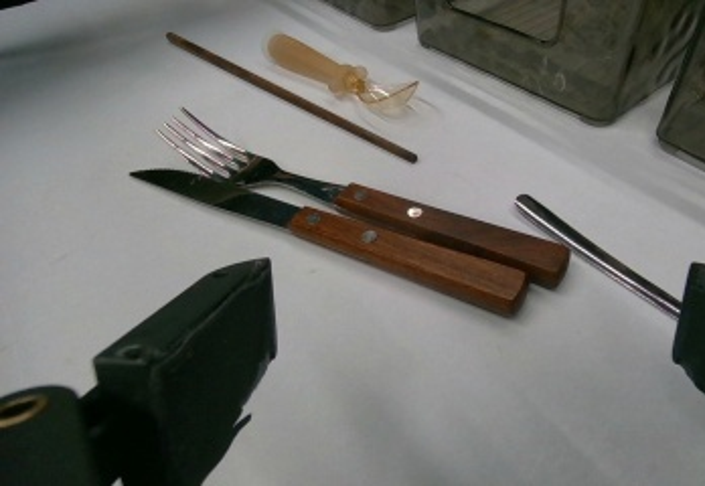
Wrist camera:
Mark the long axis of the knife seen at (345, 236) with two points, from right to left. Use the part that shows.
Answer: (524, 298) and (135, 164)
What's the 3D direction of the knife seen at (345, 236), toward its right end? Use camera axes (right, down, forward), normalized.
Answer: (0.80, 0.28, -0.53)
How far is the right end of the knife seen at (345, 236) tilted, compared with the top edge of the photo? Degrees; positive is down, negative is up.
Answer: 19
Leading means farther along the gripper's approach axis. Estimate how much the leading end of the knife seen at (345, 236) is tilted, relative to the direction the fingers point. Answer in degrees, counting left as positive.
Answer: 62
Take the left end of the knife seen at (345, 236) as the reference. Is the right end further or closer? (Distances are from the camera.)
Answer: closer
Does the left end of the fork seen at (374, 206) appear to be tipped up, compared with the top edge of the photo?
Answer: yep
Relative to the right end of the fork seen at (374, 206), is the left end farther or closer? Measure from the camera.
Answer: farther
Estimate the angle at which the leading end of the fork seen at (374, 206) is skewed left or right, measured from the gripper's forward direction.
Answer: 60 degrees left
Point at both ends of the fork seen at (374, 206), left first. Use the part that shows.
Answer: (154, 137) and (567, 267)
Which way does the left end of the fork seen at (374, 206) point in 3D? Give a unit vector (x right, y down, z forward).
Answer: (-0.77, -0.29, 0.56)
